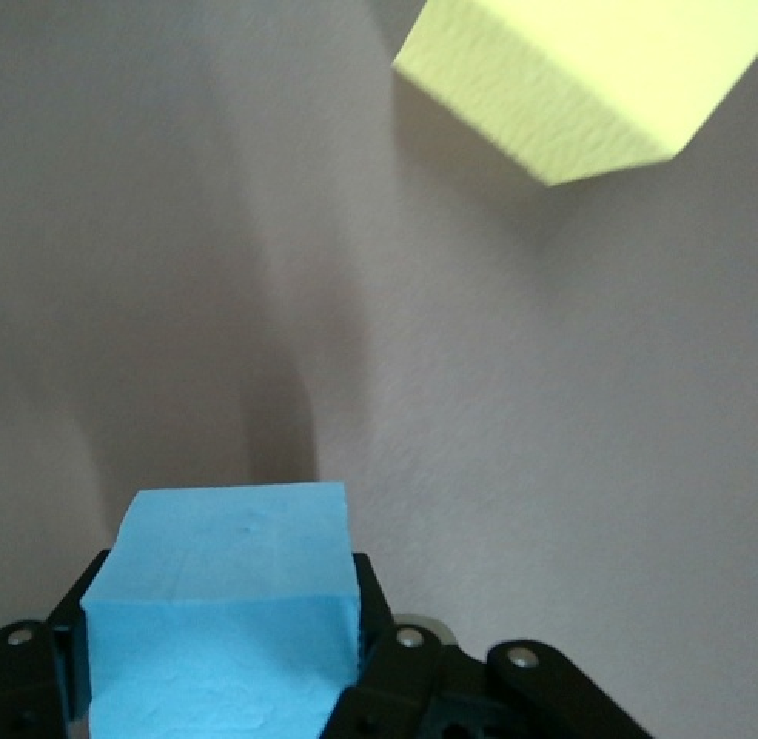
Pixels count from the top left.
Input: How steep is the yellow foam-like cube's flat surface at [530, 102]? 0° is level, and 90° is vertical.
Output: 90 degrees.
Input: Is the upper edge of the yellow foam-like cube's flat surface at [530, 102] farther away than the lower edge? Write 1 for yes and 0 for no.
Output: 0
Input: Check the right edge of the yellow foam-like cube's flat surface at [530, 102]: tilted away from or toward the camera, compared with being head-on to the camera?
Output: Toward.
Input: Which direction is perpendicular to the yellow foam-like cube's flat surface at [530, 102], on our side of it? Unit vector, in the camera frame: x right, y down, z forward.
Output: x=-0.60, y=0.79, z=0.08
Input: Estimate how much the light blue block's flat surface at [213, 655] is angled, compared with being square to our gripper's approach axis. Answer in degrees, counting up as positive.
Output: -1
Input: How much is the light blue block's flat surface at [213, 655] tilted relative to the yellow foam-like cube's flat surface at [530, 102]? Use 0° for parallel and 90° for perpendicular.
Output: 85 degrees.
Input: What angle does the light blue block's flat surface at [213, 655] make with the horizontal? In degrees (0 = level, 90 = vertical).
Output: 7 degrees.
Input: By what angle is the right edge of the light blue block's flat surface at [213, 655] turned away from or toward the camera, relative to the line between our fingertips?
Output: Toward by 3 degrees.
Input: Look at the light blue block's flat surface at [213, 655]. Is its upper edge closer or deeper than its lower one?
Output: Closer.
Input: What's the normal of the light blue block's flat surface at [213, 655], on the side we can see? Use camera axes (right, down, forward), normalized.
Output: x=0.13, y=0.09, z=-0.99
